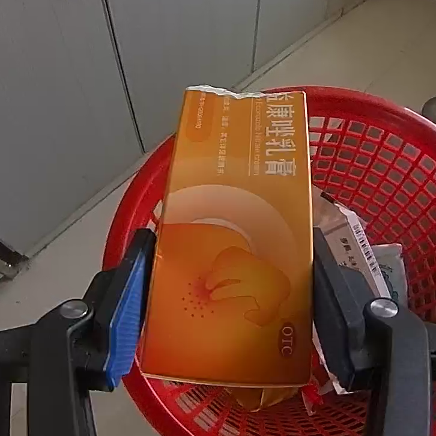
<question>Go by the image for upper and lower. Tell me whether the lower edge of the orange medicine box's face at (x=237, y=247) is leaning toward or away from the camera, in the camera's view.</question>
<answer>Toward the camera.</answer>
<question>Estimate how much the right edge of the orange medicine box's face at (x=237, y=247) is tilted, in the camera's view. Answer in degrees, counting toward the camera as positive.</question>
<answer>3</answer>
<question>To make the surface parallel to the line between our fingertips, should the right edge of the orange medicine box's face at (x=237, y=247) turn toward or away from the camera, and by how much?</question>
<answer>Turn it 5 degrees away from the camera.</answer>
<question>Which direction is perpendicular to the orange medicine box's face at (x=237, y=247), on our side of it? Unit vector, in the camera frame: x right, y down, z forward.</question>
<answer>[-0.10, -0.38, -0.92]</answer>
